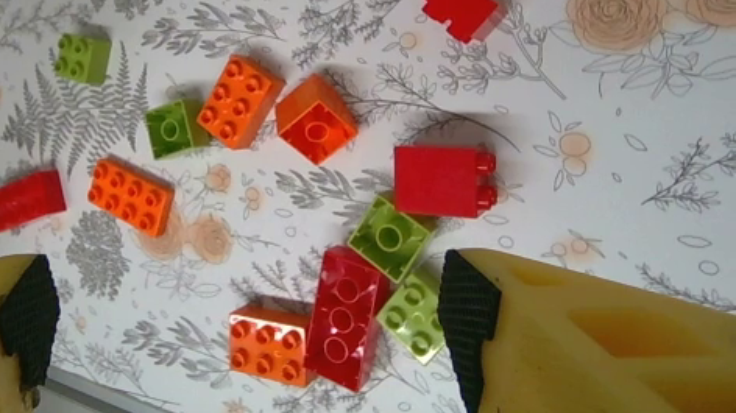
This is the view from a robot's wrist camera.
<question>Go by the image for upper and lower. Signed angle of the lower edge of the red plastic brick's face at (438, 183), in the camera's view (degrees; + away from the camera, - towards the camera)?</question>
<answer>6</answer>
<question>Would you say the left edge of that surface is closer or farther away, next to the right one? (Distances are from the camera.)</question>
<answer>farther away</answer>
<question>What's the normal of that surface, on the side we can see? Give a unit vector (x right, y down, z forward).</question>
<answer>(-0.33, 0.13, -0.94)</answer>
